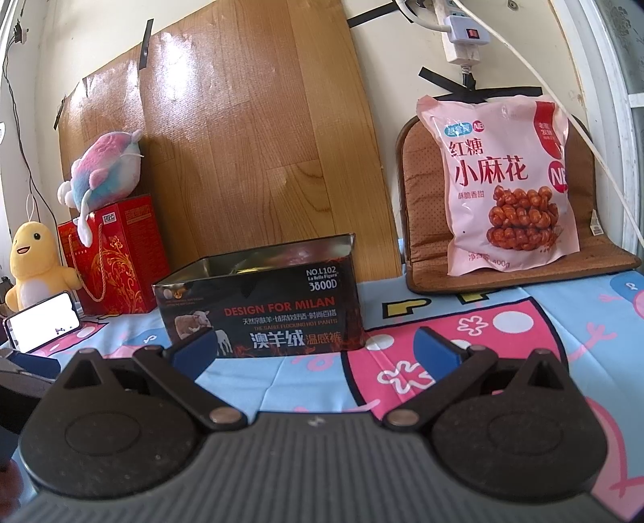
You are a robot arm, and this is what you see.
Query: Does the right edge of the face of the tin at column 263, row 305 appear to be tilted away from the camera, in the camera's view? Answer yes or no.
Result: No
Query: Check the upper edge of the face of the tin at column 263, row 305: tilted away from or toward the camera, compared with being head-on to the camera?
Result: Toward the camera
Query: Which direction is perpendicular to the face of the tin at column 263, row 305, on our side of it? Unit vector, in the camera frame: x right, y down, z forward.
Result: (-0.12, 0.26, -0.96)
